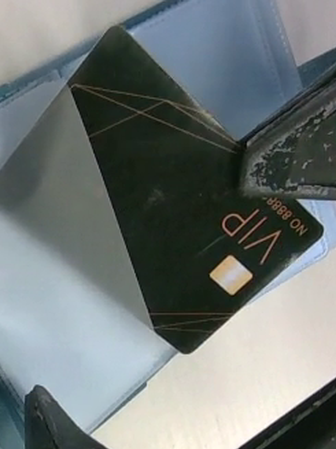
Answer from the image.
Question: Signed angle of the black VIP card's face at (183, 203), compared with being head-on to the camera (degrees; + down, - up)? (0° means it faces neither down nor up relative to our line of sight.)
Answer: 11

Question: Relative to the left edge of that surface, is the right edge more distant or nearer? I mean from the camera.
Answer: More distant.

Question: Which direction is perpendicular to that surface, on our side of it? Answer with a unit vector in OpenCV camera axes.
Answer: x=0.28, y=0.21, z=-0.94

